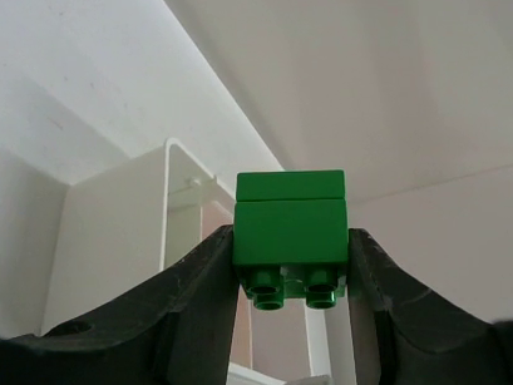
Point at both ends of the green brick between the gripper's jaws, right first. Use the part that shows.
(343, 184) and (236, 187)
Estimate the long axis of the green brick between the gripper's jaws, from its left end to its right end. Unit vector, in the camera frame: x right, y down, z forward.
[0.99, -0.03, -0.13]
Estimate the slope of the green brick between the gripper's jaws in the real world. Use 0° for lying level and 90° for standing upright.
73 degrees
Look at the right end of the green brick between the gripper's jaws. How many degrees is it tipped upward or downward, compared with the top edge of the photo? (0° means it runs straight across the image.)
Upward by 2 degrees
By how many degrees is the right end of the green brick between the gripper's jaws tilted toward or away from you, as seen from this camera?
Toward me by 3 degrees
